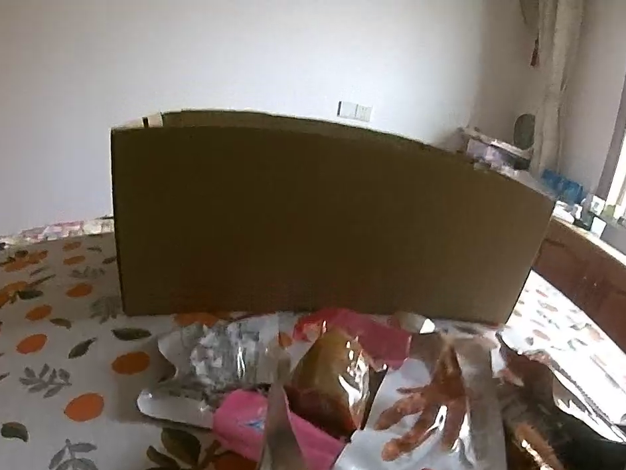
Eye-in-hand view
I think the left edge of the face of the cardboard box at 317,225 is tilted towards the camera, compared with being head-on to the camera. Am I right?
Yes

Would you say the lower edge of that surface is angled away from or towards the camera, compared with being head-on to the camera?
Away from the camera

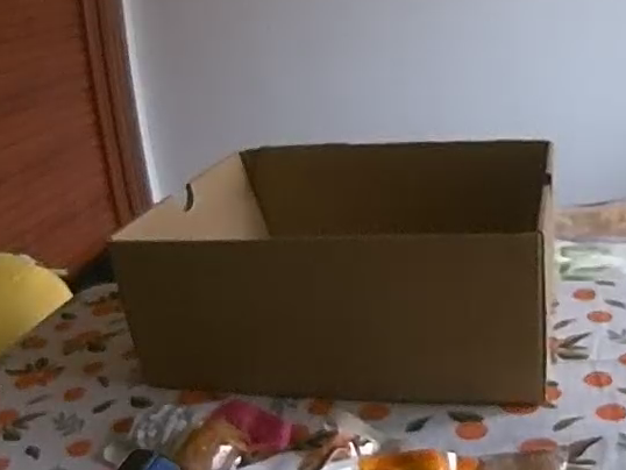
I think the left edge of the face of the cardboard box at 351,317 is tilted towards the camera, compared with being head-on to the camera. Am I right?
No

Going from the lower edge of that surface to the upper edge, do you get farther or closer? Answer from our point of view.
Closer

